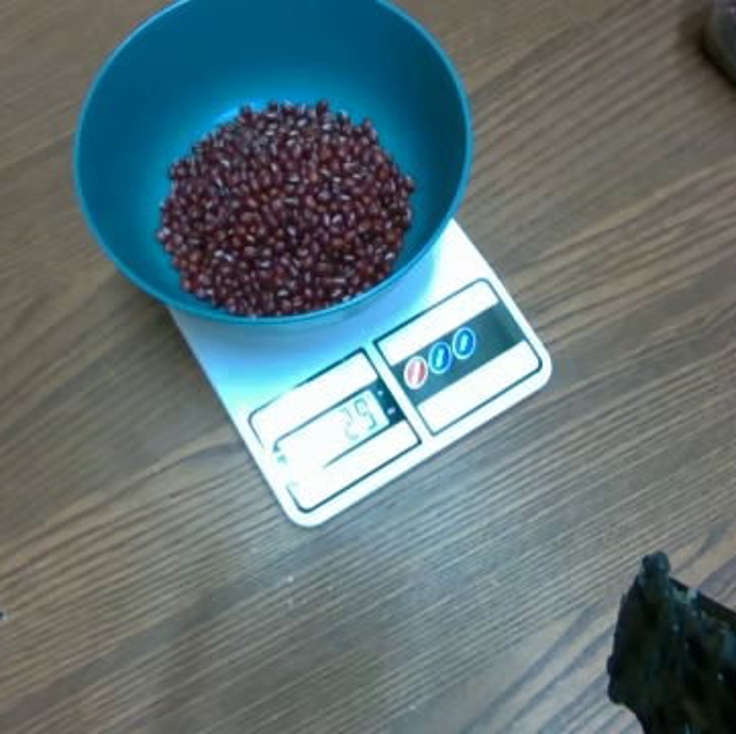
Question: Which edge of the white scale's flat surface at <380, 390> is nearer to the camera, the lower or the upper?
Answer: Lower

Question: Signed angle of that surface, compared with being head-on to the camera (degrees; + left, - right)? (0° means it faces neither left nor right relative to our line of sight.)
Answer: -6

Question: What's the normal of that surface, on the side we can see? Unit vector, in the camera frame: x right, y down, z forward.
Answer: (0.08, -0.19, -0.98)

